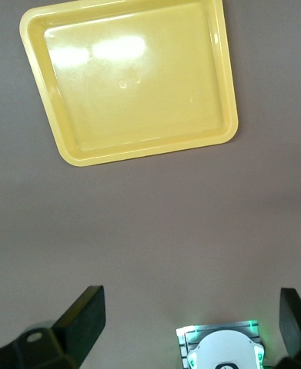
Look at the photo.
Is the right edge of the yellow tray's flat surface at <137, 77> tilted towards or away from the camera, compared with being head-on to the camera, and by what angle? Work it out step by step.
Normal (right, down, forward): [-0.17, 0.30, -0.94]
Result: Towards the camera by 12°
